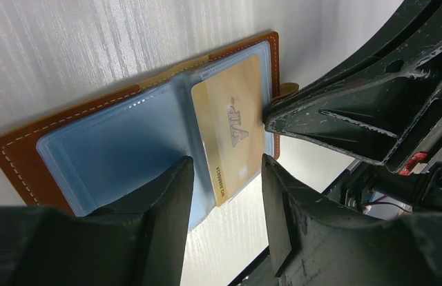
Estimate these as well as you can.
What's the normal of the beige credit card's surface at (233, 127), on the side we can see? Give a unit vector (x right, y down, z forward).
x=0.63, y=0.36, z=-0.69

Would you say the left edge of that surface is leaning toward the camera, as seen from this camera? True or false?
true

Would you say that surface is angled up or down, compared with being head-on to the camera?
down

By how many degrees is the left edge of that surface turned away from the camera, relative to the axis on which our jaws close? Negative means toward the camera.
-41

